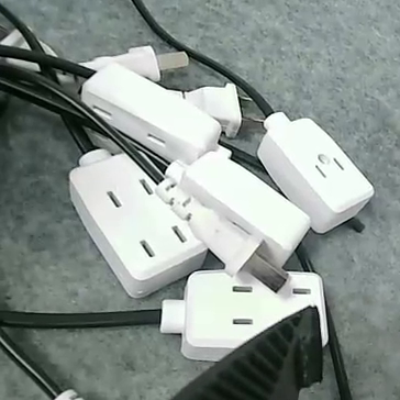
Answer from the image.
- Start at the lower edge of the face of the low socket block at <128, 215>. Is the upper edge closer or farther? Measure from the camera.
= Farther.
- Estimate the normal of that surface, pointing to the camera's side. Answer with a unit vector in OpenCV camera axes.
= (0.05, -0.46, -0.89)
